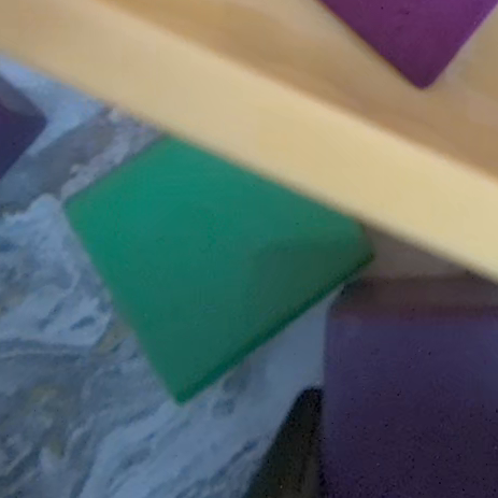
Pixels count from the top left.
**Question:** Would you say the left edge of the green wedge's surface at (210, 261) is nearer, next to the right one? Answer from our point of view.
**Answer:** no

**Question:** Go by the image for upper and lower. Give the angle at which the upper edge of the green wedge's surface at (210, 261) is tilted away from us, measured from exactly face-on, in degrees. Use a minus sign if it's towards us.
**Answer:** -7

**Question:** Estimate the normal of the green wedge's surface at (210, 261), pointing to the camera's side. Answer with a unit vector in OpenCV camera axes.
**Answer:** [-0.14, 0.11, -0.98]

